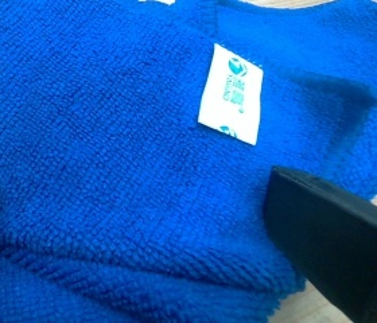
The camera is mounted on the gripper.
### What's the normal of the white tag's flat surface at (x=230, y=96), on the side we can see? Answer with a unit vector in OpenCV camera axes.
(0.39, -0.36, -0.85)

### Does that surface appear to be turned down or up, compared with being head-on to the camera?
Up

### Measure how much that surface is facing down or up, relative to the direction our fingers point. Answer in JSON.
{"direction": "up", "degrees": 39}

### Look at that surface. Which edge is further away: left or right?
Right

